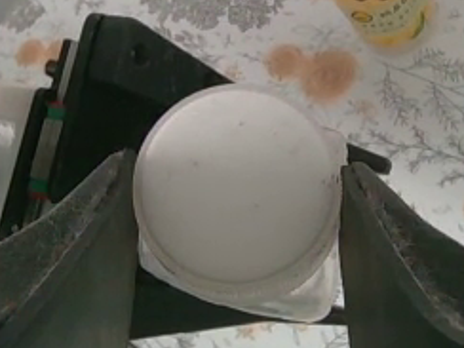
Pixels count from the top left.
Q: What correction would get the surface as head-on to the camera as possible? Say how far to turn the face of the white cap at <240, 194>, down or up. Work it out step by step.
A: Normal (right, down, forward): [-0.08, 0.06, -0.99]
Result: turn it up by 5 deg
